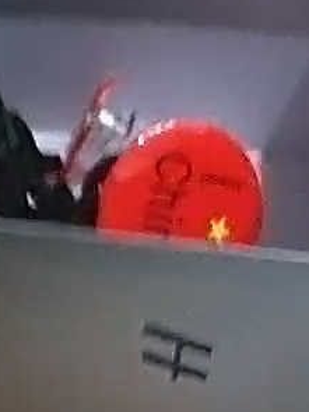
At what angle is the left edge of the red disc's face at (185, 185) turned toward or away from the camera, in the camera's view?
toward the camera by 28°
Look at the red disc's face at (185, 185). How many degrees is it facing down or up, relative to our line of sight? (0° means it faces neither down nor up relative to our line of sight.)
down by 3°
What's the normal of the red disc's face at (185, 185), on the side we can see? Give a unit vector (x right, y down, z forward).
x=0.44, y=0.08, z=-0.90
